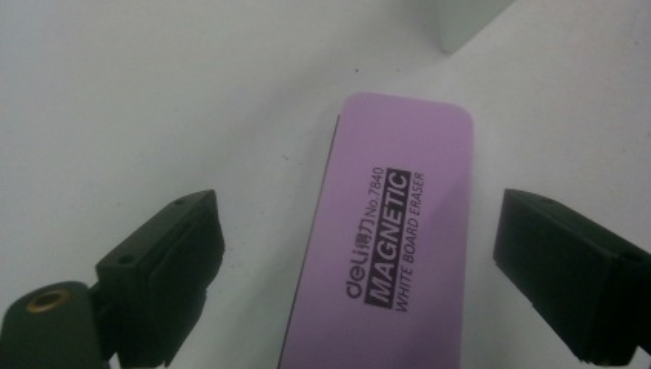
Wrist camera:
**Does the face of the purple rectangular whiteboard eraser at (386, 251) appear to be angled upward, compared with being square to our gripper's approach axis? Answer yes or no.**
Yes

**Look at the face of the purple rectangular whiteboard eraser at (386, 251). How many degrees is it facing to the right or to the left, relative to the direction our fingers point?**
Left by 5°

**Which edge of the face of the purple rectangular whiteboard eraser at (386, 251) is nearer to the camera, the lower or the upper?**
Lower

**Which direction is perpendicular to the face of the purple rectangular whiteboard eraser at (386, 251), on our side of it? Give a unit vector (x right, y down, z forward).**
x=-0.06, y=-0.39, z=-0.92

